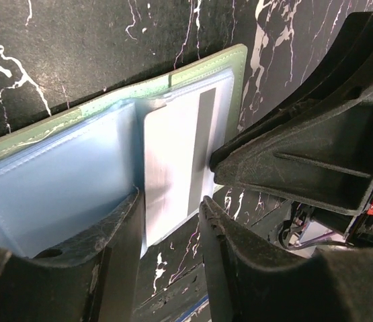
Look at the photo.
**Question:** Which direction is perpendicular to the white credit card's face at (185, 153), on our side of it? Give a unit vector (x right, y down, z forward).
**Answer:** [0.74, 0.39, -0.55]

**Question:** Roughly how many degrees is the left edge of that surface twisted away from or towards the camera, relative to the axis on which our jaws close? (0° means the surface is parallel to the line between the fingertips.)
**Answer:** 46 degrees towards

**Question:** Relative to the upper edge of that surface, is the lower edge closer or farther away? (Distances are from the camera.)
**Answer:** Farther away

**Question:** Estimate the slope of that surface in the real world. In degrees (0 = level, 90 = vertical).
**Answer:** 1 degree

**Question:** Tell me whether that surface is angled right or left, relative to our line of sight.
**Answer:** Right

